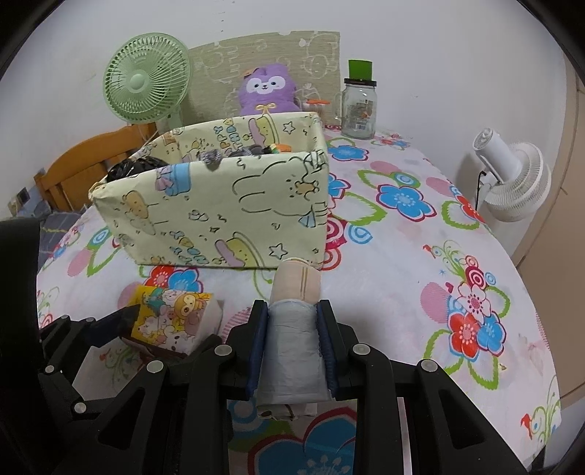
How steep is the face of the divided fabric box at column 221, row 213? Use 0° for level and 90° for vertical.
89°

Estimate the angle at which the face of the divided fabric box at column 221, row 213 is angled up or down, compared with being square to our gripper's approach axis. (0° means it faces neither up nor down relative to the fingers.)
down by 31°

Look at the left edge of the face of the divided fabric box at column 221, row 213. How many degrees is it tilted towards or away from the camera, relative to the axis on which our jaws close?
away by 2°

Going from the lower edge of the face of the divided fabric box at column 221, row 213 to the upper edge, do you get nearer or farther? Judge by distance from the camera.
nearer

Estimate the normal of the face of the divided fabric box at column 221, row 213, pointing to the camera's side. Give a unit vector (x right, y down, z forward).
(-0.03, 0.68, -0.73)

